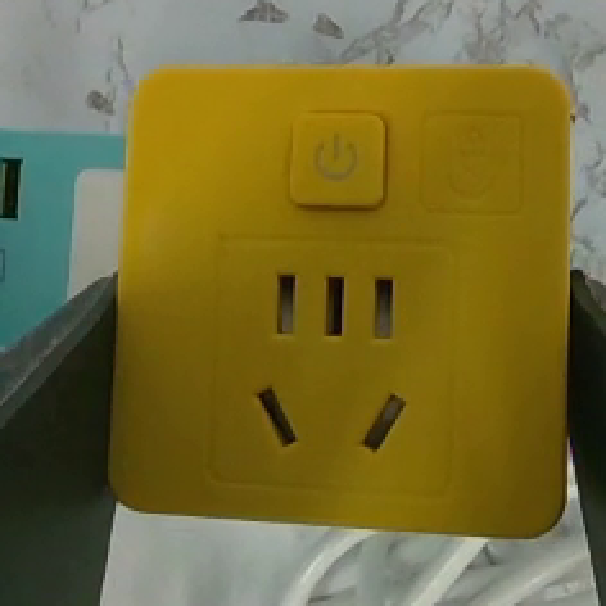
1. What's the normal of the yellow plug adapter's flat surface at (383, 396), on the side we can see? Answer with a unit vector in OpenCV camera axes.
[-0.15, -0.04, -0.99]
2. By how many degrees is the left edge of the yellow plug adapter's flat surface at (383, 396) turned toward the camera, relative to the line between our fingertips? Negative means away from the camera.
-6
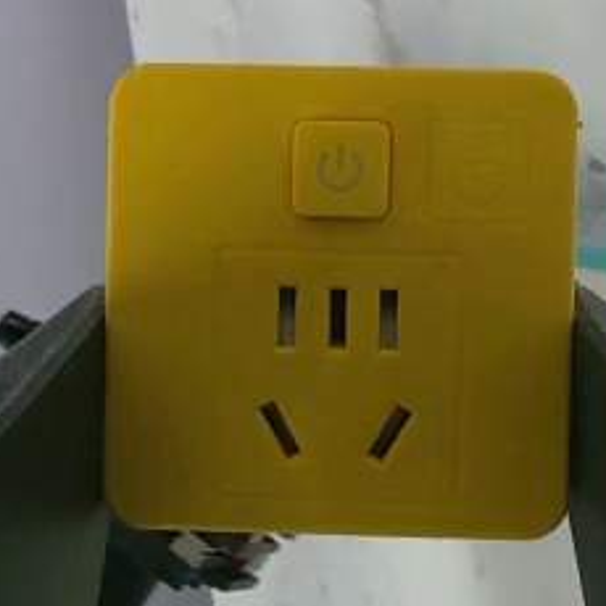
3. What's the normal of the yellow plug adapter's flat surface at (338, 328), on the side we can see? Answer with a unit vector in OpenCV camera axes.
[-0.09, 0.07, -0.99]
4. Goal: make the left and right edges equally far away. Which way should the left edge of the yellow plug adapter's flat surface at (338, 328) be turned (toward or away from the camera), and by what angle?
turn it 3 degrees toward the camera
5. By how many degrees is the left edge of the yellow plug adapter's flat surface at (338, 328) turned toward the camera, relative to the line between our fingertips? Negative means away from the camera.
-2
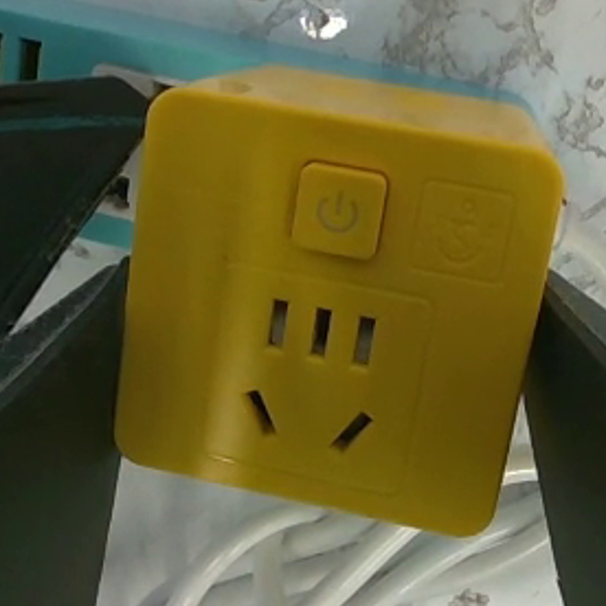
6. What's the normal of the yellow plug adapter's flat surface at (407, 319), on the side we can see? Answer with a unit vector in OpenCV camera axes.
[-0.14, 0.24, -0.96]
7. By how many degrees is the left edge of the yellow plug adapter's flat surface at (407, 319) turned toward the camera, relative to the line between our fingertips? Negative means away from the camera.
-6
